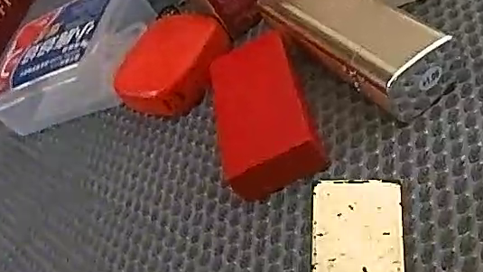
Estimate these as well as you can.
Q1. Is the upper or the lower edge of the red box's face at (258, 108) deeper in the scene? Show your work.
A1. Normal (right, down, forward): x=-0.48, y=-0.54, z=-0.69
Result: the upper edge

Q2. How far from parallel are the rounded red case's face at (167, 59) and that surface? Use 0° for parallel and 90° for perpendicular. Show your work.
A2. Normal (right, down, forward): x=-0.48, y=-0.52, z=-0.71
Other normal: x=-0.48, y=-0.54, z=-0.69
Result: 1°

